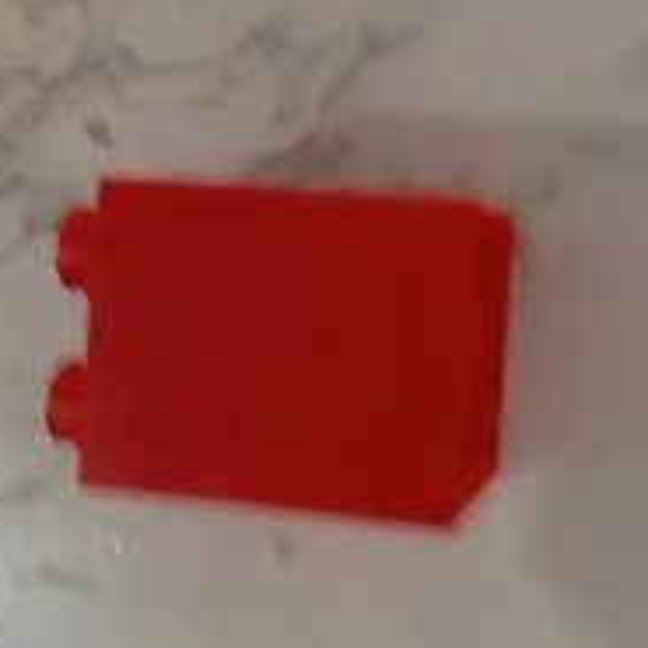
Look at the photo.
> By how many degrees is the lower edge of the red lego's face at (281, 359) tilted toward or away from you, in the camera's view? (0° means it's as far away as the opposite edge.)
6° away.
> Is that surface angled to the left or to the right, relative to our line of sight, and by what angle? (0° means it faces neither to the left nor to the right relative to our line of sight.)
15° left.
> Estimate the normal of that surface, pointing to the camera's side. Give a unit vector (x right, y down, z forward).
x=-0.23, y=0.07, z=-0.97
